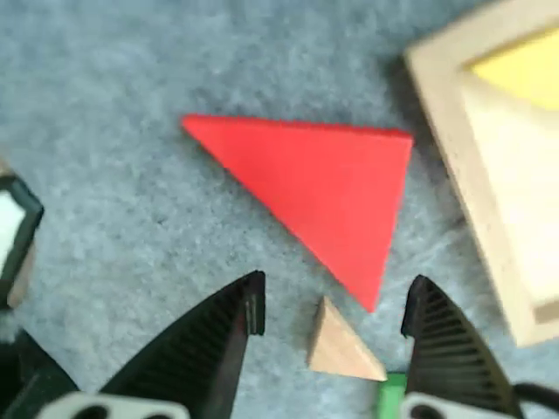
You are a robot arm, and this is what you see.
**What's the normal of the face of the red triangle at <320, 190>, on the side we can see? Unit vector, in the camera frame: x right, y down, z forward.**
x=-0.07, y=0.46, z=-0.88

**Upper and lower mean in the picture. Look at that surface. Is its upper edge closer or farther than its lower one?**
closer

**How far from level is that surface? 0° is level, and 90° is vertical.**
1 degree

